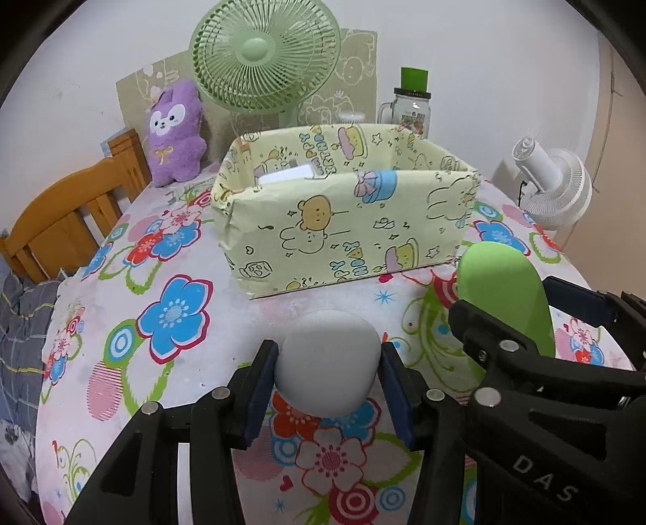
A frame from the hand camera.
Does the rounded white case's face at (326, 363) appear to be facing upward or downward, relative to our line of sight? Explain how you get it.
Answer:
Normal (right, down, forward): [-0.13, -0.67, -0.73]
Result: Up.
